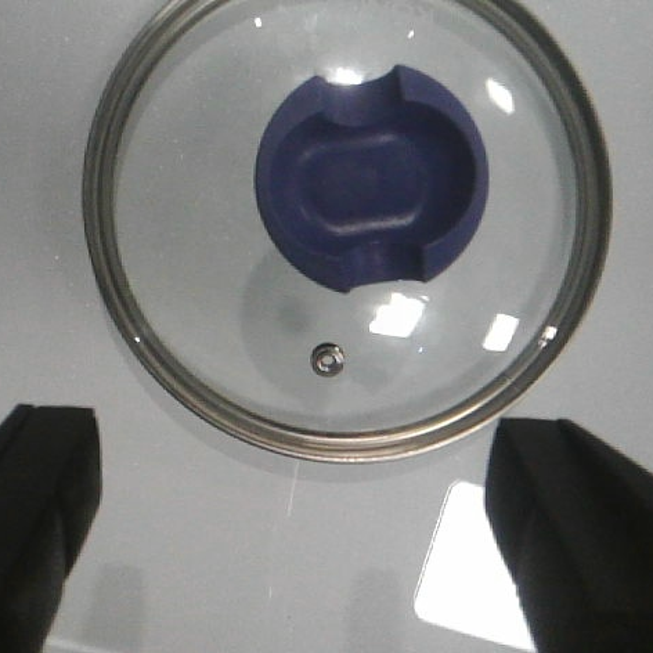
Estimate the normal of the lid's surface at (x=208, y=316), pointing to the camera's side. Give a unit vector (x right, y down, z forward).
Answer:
[0.09, 0.04, -0.99]
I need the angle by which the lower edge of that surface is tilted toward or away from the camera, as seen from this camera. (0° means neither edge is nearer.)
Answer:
away by 1 deg
